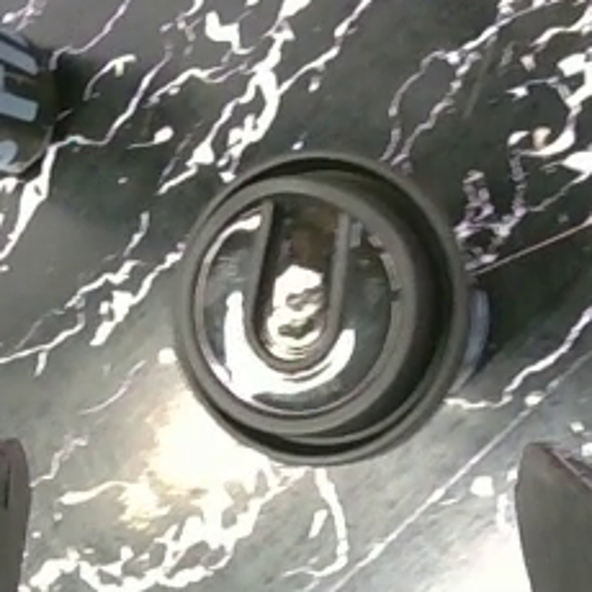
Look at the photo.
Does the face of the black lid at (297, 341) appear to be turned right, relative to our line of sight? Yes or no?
No.
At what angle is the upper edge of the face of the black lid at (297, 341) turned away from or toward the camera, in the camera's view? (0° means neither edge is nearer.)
Away from the camera by 5°.
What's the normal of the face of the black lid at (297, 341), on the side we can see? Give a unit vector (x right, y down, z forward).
x=-0.43, y=-0.11, z=-0.89
